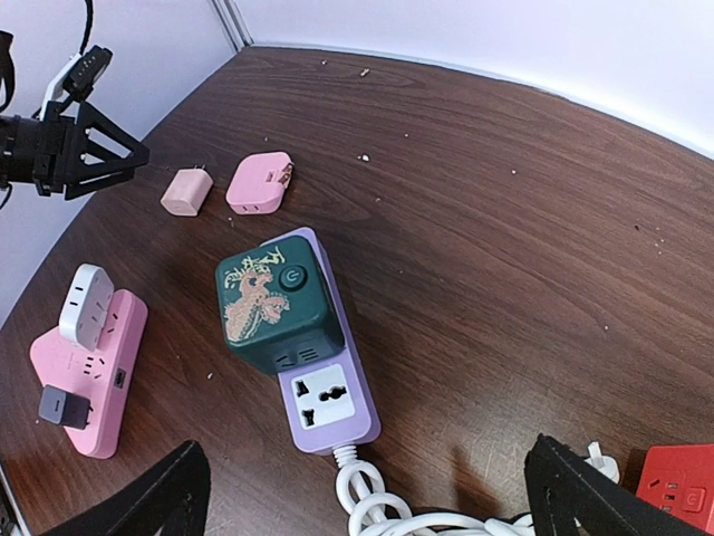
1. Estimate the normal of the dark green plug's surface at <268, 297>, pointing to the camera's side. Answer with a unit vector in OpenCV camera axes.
x=-0.11, y=-0.48, z=-0.87
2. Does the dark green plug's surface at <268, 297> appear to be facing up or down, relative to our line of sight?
up
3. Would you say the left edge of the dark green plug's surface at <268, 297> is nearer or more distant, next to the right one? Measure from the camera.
more distant
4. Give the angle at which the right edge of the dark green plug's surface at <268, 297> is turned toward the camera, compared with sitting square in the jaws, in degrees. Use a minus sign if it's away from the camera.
4
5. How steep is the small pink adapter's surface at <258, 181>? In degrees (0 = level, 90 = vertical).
2 deg
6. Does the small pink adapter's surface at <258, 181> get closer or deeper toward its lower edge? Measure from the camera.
closer
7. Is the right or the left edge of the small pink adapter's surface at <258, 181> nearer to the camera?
right
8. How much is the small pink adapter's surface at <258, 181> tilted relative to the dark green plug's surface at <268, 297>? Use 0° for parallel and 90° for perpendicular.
5 deg
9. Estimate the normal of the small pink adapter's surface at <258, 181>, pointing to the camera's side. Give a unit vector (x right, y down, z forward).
x=-0.20, y=-0.47, z=-0.86
